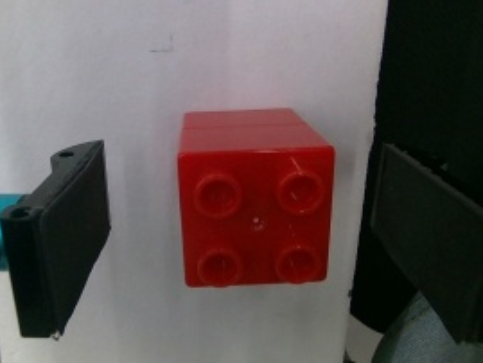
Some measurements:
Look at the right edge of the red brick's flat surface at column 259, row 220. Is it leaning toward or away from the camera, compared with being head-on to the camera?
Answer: away
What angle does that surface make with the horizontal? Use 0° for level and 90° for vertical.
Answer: 3°
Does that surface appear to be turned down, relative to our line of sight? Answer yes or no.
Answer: yes
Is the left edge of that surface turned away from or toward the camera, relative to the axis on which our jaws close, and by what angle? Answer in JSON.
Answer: {"direction": "none", "degrees": 0}
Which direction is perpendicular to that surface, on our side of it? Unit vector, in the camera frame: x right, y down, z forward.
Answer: [0.09, 0.32, -0.94]
